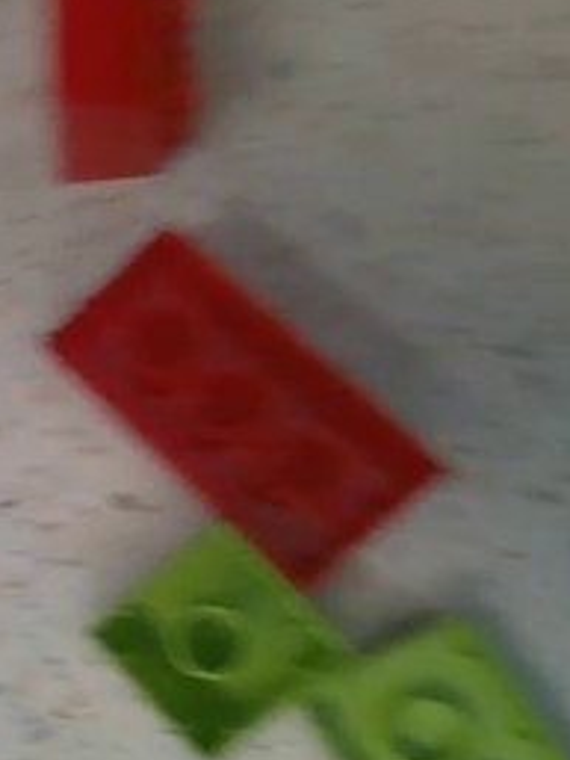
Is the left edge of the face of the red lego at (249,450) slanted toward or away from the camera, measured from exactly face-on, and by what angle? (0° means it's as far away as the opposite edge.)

2 deg toward

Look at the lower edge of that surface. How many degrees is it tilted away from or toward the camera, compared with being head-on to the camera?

2 deg toward

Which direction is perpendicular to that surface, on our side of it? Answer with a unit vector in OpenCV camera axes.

(0.06, -0.08, -0.99)

